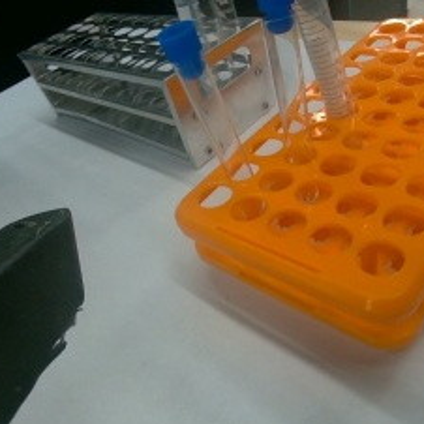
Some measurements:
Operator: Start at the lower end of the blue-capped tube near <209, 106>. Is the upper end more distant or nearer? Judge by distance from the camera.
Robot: Nearer
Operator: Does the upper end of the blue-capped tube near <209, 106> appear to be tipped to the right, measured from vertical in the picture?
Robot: Nope
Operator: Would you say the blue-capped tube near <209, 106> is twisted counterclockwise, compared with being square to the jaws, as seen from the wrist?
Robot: Yep
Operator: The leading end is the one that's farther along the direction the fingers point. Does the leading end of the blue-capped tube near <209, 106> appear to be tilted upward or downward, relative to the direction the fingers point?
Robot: Down
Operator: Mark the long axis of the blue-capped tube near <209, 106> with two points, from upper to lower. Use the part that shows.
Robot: <173, 25> and <241, 180>
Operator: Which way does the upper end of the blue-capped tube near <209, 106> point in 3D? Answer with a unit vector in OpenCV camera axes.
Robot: (-0.35, -0.62, -0.70)
